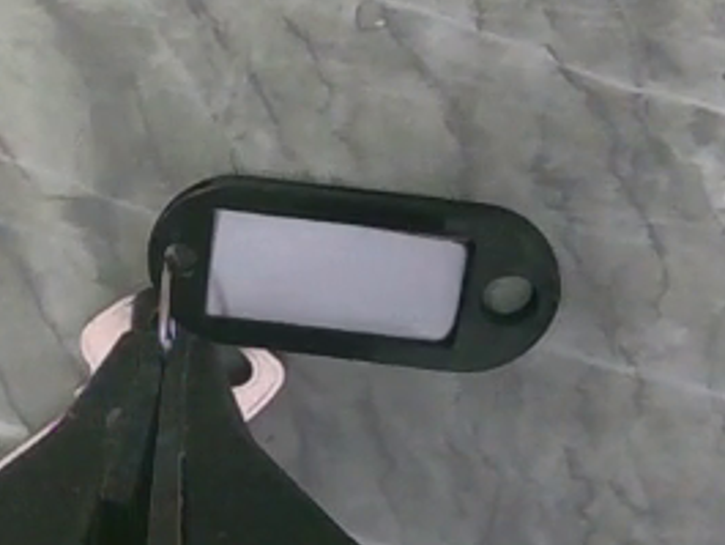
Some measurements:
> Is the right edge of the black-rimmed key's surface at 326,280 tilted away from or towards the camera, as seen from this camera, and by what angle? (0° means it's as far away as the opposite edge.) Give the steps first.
Normal (right, down, forward): (-0.04, 0.39, -0.92)
Result: 4° towards
